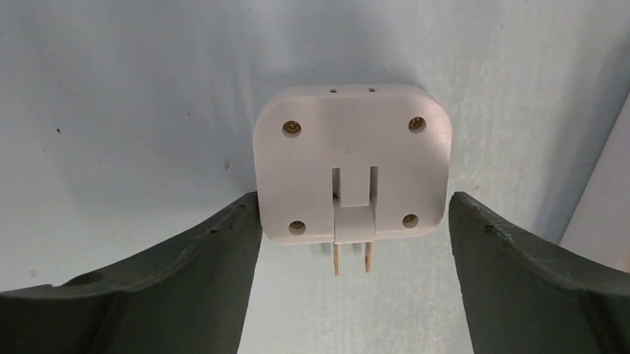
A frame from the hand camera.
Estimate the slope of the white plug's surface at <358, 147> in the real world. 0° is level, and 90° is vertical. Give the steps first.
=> Normal (right, down, forward): (0.01, 0.43, -0.90)
Up: (0.03, 0.44, -0.90)
Result: 1 degree
